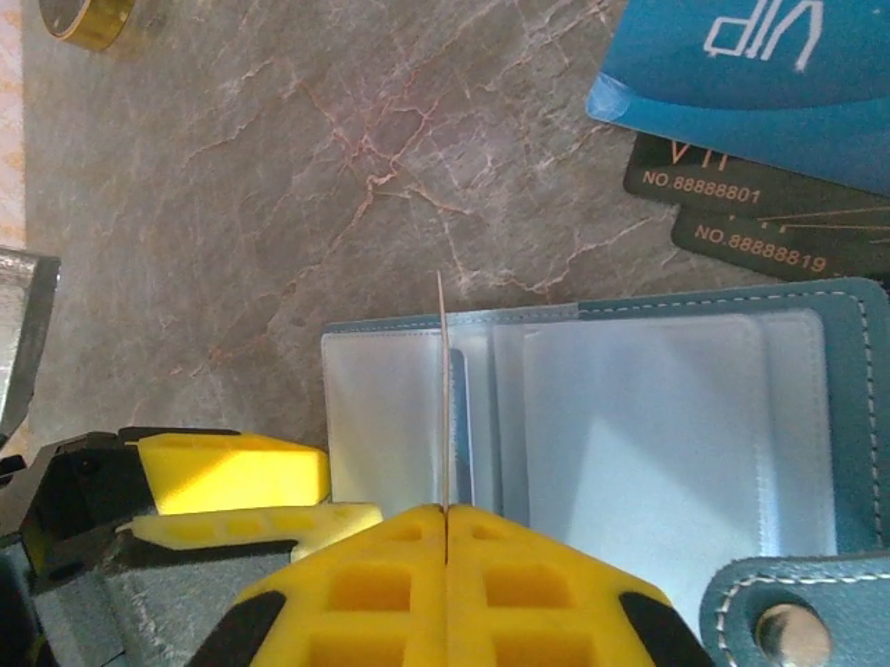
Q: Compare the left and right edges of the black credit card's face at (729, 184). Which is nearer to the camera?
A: right
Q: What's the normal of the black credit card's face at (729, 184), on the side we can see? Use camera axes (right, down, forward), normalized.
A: [-0.64, 0.01, -0.77]
